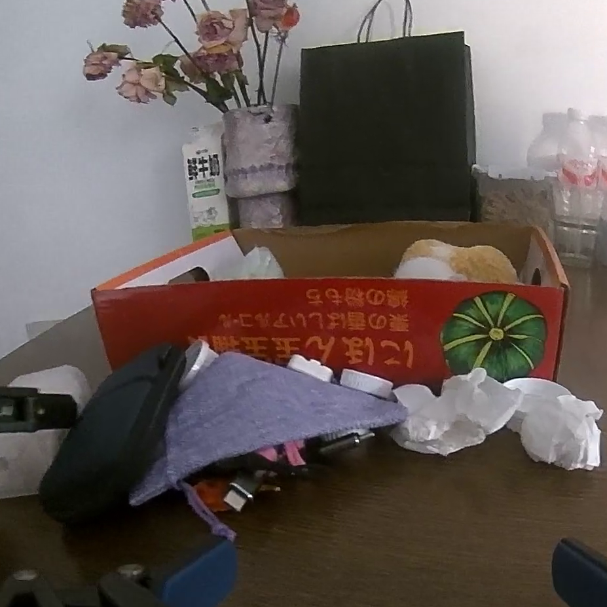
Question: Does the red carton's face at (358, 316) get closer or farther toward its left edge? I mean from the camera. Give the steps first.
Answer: Normal (right, down, forward): x=-0.35, y=0.35, z=-0.87
Result: Farther.

